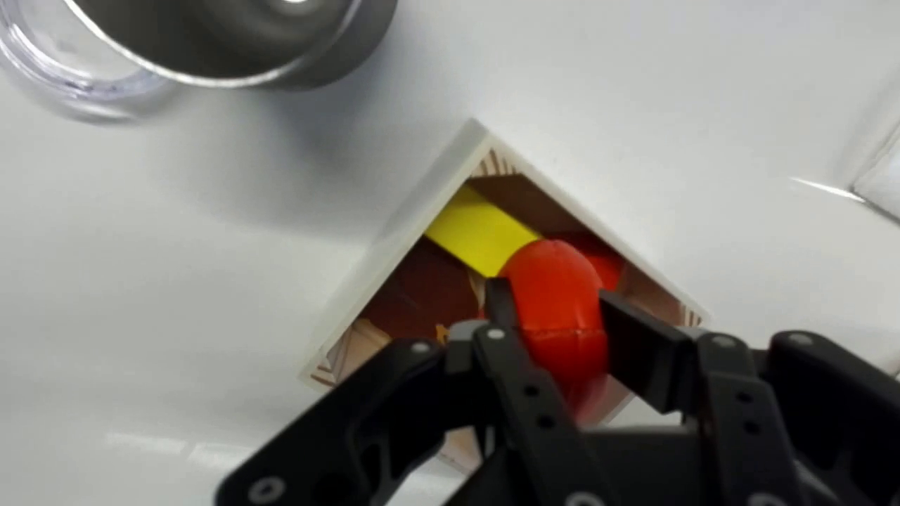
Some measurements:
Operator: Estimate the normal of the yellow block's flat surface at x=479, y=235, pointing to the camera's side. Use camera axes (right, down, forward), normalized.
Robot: x=0.05, y=0.22, z=-0.97
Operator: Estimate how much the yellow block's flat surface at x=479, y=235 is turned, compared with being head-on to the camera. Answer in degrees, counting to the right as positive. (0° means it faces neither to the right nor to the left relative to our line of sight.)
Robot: 6
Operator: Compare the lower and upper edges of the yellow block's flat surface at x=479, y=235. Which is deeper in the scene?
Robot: Lower.
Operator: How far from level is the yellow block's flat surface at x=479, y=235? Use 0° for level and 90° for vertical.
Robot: 8°.
